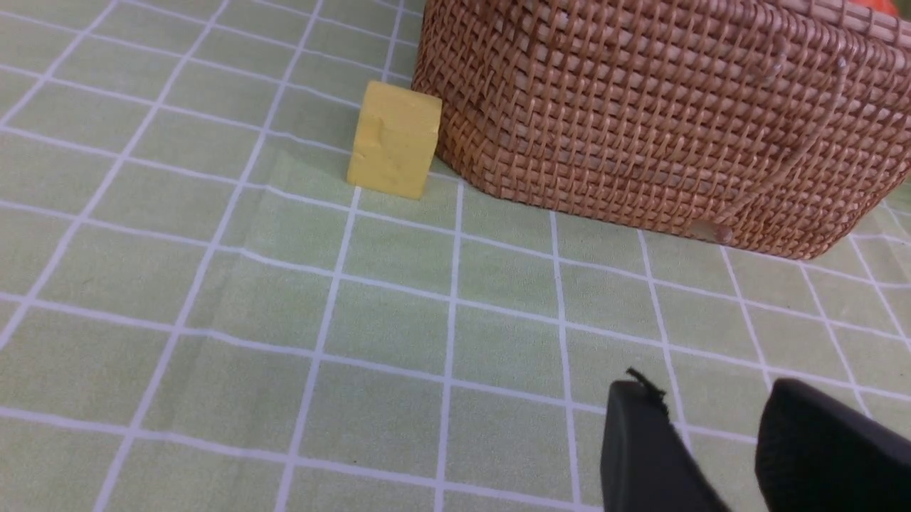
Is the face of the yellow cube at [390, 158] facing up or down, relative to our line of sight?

Down

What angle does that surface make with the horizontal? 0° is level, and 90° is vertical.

89 degrees

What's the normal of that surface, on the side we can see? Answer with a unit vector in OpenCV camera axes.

[-0.04, 0.69, -0.72]

